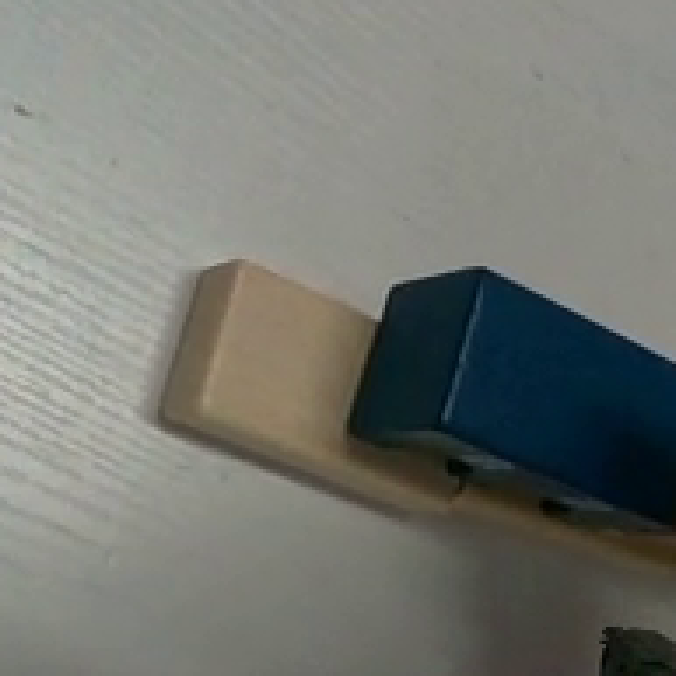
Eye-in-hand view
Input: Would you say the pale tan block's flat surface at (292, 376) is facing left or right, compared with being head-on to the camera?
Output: right
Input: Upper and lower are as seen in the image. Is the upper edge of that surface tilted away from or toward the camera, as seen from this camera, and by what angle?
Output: 2 degrees away
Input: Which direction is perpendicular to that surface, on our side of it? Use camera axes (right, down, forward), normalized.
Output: (0.52, -0.06, -0.85)
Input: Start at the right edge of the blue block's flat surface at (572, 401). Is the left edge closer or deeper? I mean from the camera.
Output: closer
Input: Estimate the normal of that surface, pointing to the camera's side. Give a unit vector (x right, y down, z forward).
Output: (0.52, -0.08, -0.85)
